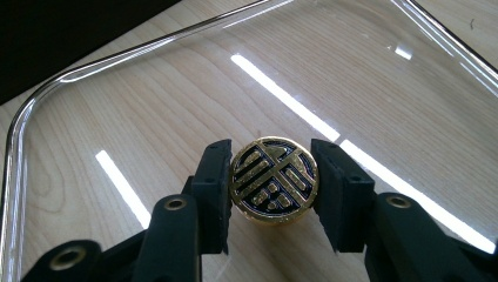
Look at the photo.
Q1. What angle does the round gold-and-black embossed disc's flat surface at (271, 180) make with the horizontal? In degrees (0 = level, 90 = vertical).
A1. 2°

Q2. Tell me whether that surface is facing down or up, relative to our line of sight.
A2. Up

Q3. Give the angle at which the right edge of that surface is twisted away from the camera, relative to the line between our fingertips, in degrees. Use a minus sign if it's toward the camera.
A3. -6

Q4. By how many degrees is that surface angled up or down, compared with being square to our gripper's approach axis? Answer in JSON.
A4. {"direction": "up", "degrees": 43}

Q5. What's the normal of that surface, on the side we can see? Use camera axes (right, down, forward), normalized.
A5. (-0.09, -0.42, -0.90)

